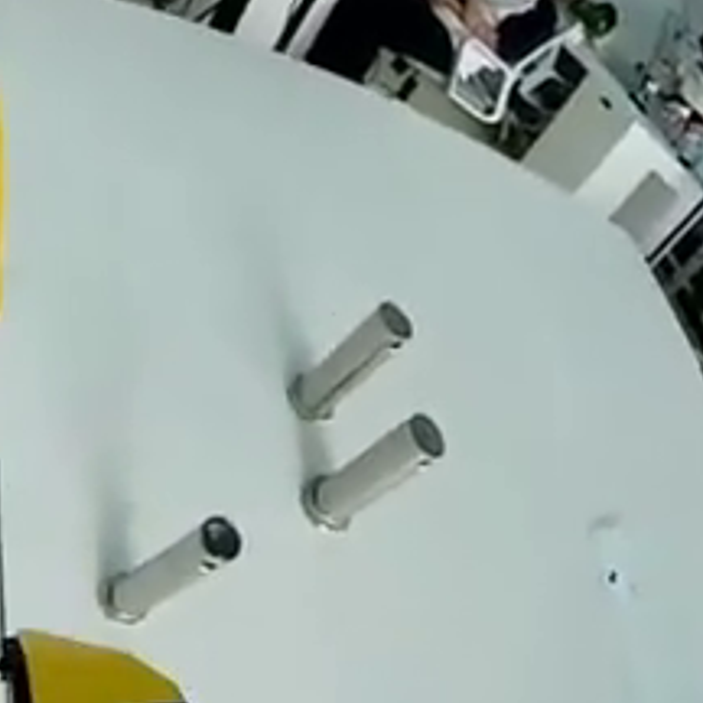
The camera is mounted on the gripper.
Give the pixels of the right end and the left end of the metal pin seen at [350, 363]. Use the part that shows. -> [404, 312] and [295, 411]
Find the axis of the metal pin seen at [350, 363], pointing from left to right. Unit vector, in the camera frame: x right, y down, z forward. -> [0.64, -0.56, -0.53]
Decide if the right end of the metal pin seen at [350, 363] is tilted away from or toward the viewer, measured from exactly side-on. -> Toward
